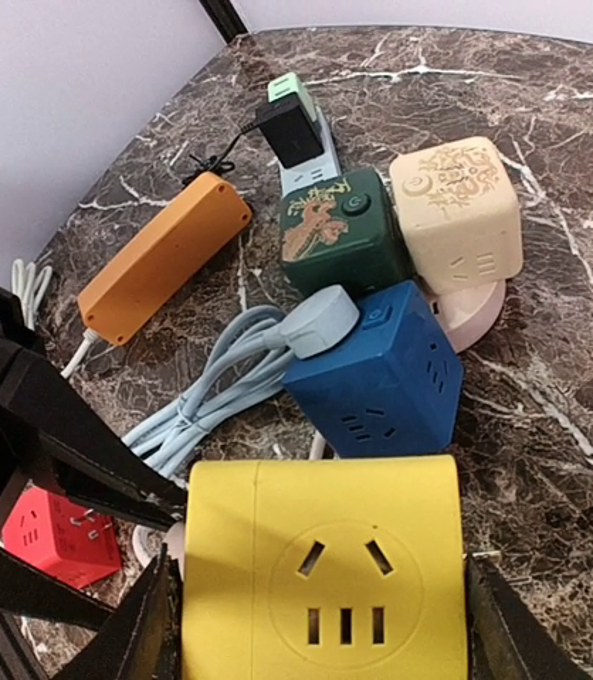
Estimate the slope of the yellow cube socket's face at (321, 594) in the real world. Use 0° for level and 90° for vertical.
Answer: 16 degrees
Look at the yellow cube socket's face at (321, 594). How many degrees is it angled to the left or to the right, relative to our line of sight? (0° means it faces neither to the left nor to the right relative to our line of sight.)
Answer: 6 degrees to the left
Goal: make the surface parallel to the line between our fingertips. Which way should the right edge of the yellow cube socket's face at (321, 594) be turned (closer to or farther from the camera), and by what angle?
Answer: turn it 4 degrees farther from the camera
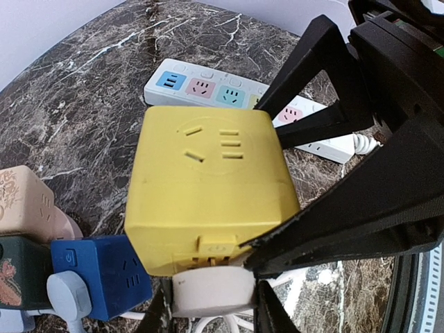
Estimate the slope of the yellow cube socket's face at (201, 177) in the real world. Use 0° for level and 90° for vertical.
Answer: 10 degrees
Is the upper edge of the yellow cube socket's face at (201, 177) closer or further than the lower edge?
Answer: further
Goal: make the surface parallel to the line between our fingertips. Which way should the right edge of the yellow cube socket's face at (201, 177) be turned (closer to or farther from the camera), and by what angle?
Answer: turn it 8 degrees closer to the camera
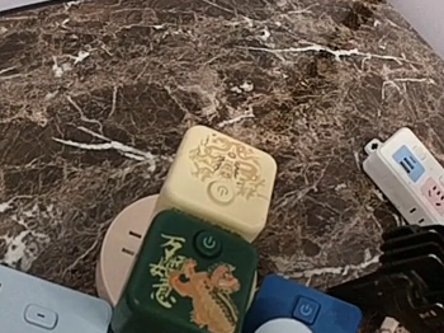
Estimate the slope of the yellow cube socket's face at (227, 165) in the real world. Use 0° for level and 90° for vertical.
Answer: 1 degree
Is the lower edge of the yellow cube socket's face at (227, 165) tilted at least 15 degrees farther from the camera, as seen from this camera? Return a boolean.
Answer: false
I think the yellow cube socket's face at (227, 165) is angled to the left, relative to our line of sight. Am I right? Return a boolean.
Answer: false
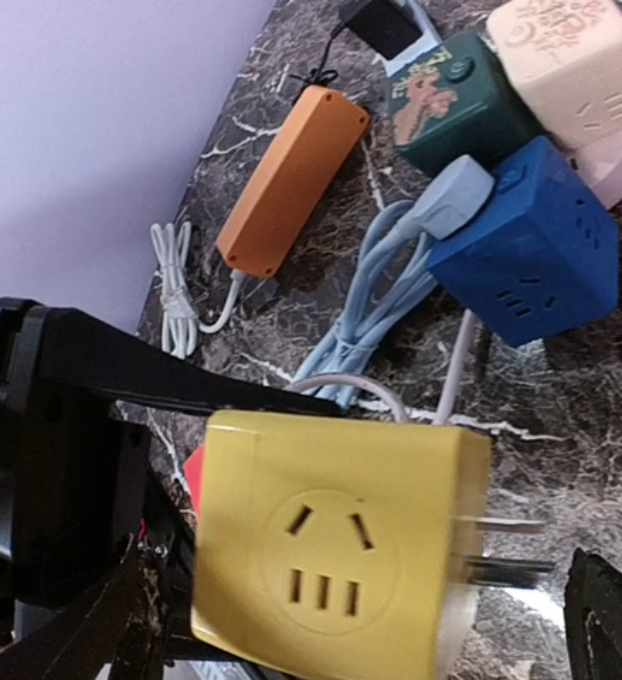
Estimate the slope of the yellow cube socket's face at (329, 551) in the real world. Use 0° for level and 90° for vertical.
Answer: 21 degrees
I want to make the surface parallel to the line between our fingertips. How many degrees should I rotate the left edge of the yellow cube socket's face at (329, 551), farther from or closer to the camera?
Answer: turn it 19 degrees closer to the camera
